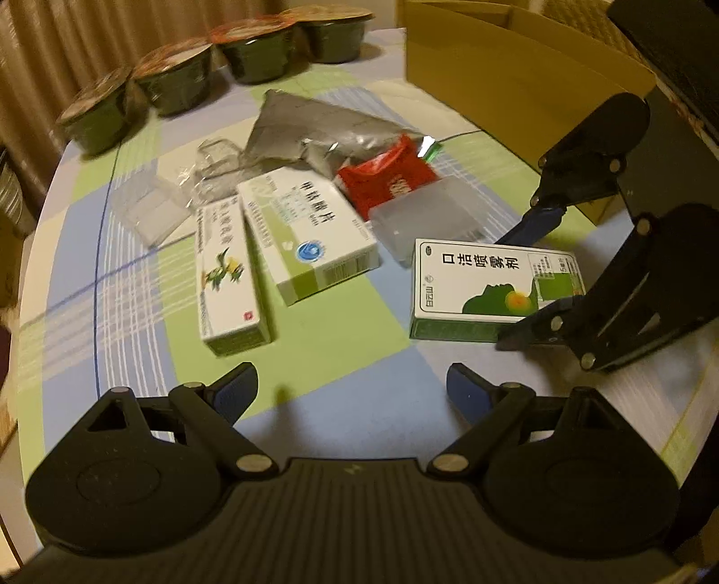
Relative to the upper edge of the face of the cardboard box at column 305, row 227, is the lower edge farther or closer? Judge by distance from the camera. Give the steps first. Normal (right, down, forward): (-0.04, -0.55, -0.83)
Result: Closer.
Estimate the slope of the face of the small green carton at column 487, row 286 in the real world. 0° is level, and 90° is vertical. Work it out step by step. Normal (right, down, forward): (-0.05, -0.47, -0.88)
Up: (-0.03, -0.53, -0.85)
Result: 4°.
